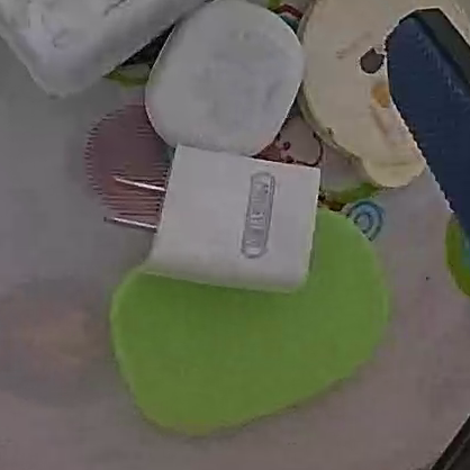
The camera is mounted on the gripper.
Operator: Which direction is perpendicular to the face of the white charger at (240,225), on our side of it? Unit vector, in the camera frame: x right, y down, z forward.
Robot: x=0.22, y=-0.16, z=-0.96
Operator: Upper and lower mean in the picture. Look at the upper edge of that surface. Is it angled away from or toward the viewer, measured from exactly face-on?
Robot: Away
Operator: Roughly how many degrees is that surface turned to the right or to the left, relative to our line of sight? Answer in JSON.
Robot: {"direction": "right", "degrees": 13}
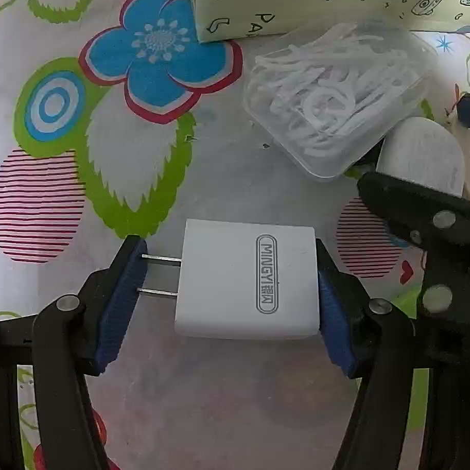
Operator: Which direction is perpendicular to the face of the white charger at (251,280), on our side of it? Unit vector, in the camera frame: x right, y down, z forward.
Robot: x=0.08, y=-0.38, z=-0.92
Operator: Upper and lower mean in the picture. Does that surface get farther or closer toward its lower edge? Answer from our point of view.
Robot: Closer
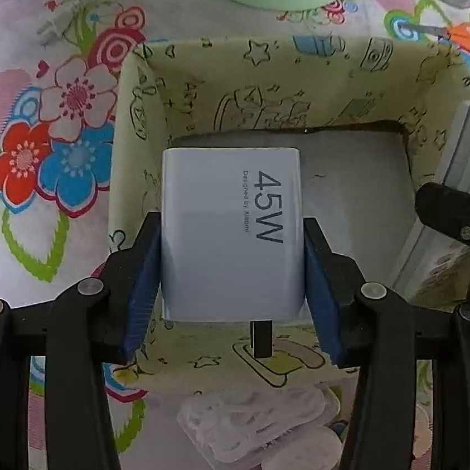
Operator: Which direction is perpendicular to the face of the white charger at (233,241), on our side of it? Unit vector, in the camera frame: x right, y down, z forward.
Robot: x=0.05, y=-0.02, z=-1.00
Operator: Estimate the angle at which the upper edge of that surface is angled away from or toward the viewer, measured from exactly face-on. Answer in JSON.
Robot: {"direction": "none", "degrees": 0}
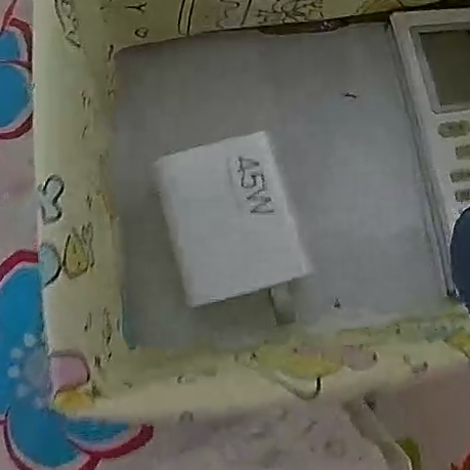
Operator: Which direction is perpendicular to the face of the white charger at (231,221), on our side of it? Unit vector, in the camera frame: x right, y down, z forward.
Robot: x=0.05, y=-0.14, z=-0.99
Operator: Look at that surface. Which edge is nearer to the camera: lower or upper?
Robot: Lower
